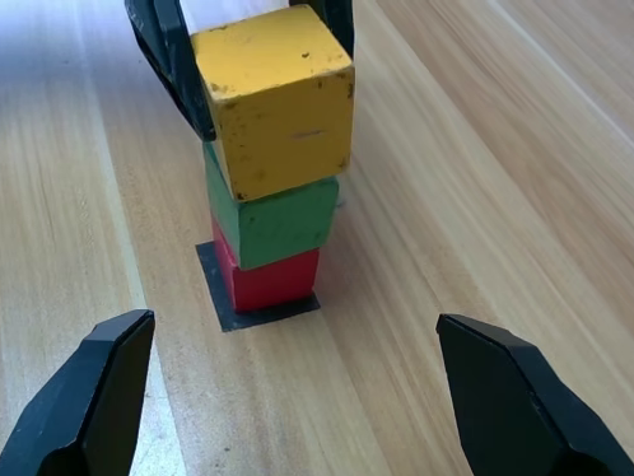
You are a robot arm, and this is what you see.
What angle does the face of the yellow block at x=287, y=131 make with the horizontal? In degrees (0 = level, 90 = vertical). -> 82°
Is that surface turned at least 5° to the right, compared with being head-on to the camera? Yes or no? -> yes
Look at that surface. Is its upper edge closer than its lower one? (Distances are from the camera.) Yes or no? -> yes
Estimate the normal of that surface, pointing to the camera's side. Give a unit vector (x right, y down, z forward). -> [0.36, 0.67, -0.65]
